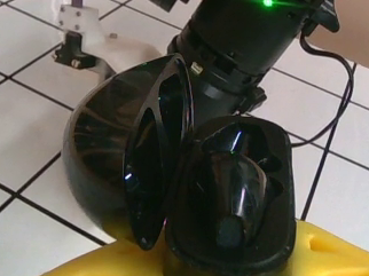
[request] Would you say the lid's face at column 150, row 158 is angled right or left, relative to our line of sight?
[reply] right
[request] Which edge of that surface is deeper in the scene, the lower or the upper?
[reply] the upper edge
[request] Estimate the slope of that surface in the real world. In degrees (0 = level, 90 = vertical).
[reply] 67°
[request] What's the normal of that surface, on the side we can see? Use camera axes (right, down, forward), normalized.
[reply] (0.97, -0.08, -0.24)
